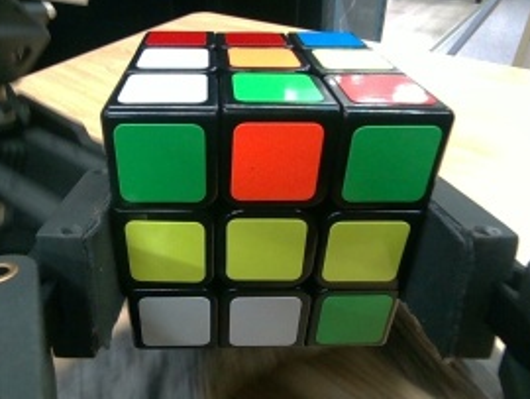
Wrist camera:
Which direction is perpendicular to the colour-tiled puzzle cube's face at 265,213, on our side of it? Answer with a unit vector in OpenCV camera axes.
(0.11, 0.52, -0.85)
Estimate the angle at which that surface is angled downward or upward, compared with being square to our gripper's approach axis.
9 deg down
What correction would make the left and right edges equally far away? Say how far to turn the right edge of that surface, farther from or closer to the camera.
turn it 8 deg closer to the camera
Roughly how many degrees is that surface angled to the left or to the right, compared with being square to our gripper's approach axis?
1 deg right
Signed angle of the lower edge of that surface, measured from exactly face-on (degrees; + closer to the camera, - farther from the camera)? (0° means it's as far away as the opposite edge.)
-34
